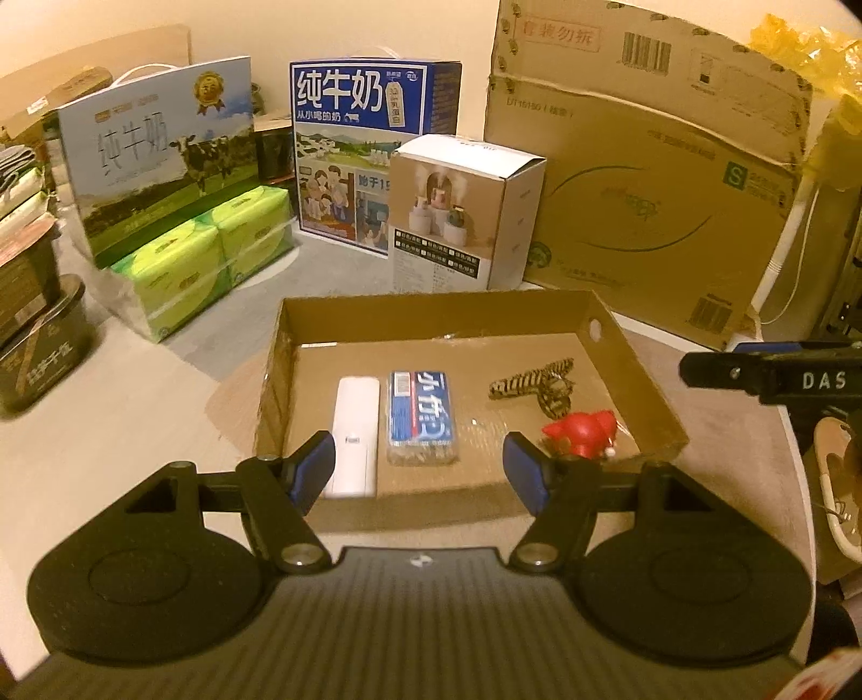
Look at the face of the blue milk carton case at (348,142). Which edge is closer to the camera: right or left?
The right edge.
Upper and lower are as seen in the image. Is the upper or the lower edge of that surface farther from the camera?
The lower edge.
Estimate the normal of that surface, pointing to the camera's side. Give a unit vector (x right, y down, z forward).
(-0.45, 0.58, -0.68)
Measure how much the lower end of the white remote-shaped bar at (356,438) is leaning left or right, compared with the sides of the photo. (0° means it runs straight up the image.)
Left by 3°.
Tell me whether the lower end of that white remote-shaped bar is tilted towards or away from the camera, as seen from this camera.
Towards the camera.
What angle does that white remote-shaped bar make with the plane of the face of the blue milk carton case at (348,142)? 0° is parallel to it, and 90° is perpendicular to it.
58°.
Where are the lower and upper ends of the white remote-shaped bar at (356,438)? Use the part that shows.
(354,500) and (360,375)
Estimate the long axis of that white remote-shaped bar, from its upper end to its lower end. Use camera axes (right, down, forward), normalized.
(0.09, 0.62, -0.78)
